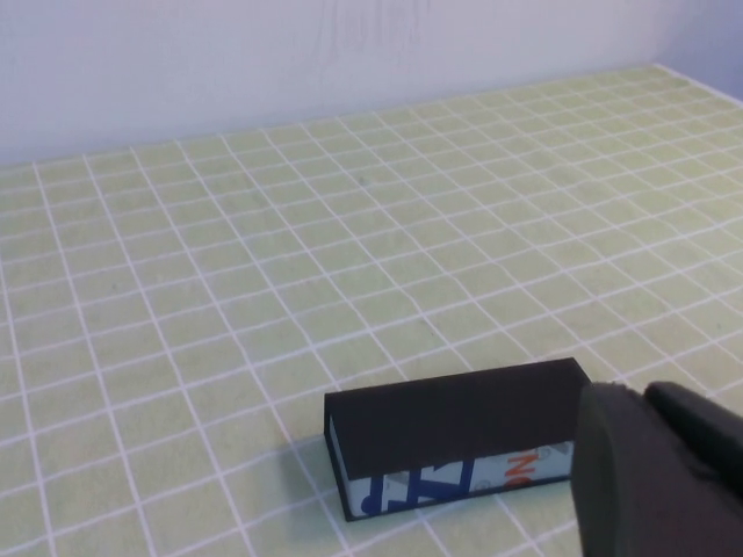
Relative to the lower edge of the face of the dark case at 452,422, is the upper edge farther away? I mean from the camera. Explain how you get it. Normal (right, down, forward): x=0.06, y=-0.78, z=-0.62
Result: yes
